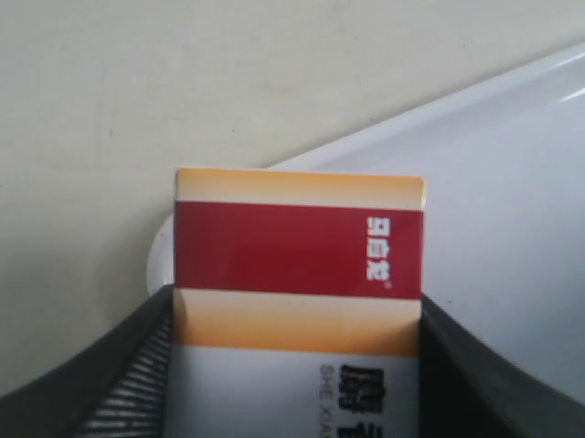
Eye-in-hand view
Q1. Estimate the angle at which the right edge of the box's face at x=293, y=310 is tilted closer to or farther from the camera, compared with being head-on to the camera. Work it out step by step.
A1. Normal (right, down, forward): (-0.04, -0.02, -1.00)
Result: closer by 2 degrees

